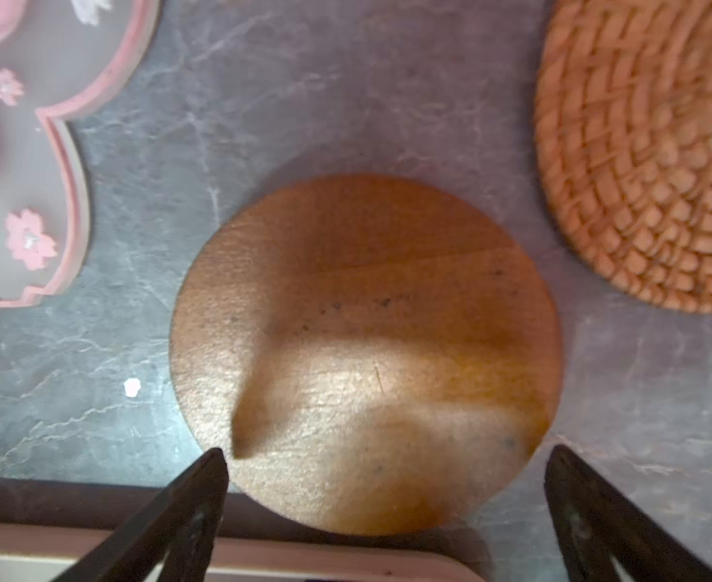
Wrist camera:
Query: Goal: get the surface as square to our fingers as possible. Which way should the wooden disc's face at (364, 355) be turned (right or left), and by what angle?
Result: Turn it right by 1°.
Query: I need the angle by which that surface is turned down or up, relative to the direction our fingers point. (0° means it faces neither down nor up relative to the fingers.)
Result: Up by 6°.
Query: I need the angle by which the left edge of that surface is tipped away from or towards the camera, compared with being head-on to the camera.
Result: Away from the camera by 5°.
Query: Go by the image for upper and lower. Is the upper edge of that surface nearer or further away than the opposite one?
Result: Nearer.
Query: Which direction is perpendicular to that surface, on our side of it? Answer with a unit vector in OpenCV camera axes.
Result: (-0.10, 0.36, -0.93)
